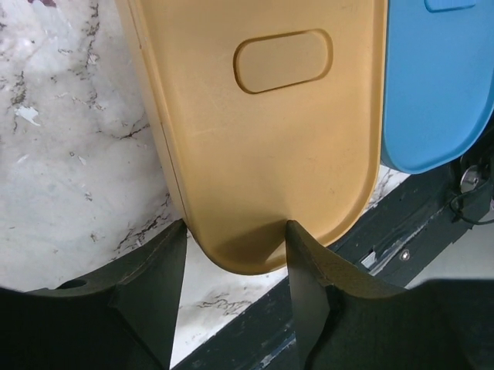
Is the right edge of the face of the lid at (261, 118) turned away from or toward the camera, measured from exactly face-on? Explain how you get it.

Normal (right, down, forward): [0.38, 0.32, -0.87]
Result: Away.

